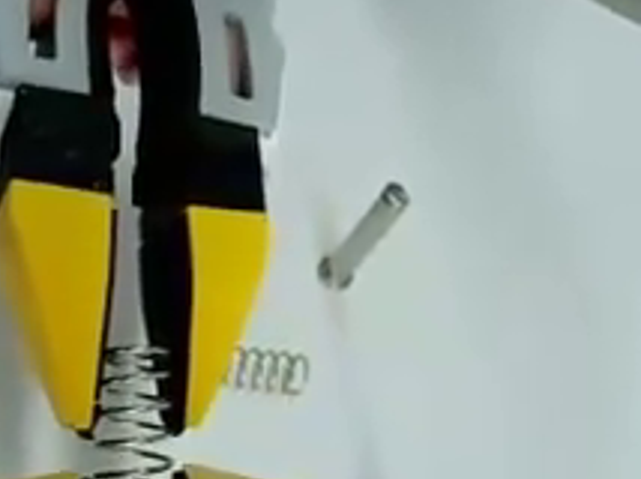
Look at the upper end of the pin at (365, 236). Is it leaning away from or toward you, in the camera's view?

toward me

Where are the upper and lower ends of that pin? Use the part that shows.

(405, 188) and (324, 283)

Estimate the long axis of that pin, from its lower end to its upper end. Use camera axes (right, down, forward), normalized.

(0.42, -0.54, -0.73)

